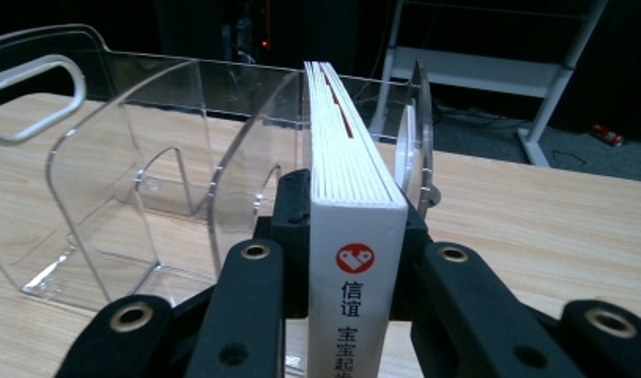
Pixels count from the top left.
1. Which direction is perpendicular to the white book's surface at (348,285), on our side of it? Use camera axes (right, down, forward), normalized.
[0.06, 0.42, -0.90]
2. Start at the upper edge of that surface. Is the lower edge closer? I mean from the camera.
No.
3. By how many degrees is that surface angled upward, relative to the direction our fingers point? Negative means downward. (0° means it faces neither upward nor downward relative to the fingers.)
-7
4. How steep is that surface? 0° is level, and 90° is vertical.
76°.
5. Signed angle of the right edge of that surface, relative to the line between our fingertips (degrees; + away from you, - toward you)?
1
